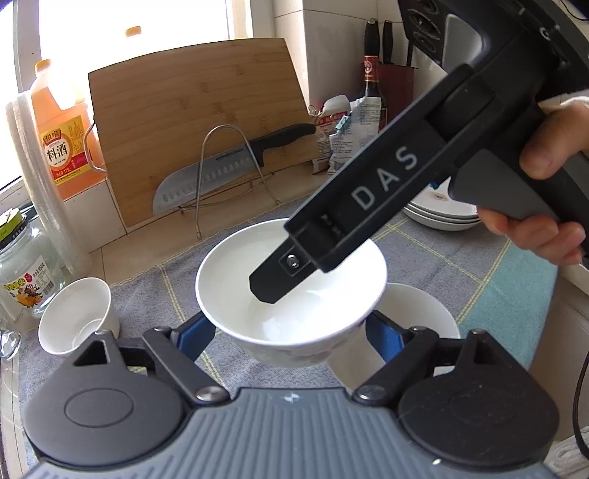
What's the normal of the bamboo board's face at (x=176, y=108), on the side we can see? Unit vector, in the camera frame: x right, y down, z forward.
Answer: [0.53, 0.11, -0.84]
